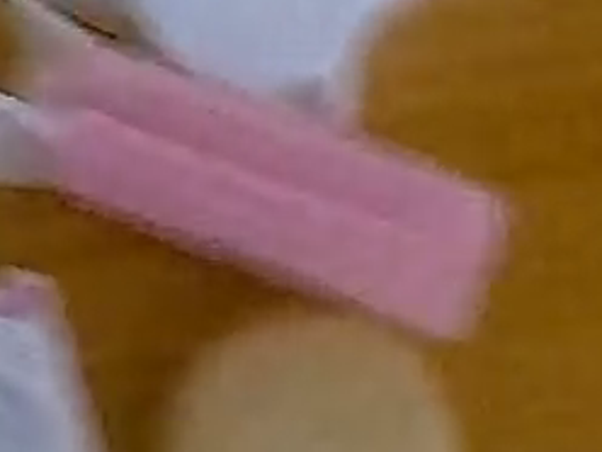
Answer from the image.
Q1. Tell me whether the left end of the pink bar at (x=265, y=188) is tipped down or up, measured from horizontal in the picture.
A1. up

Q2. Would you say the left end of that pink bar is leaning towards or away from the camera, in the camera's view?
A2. away

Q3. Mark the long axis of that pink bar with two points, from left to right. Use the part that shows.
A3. (x=33, y=99) and (x=492, y=278)

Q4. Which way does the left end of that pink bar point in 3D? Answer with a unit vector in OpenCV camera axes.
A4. (-0.93, -0.35, 0.12)

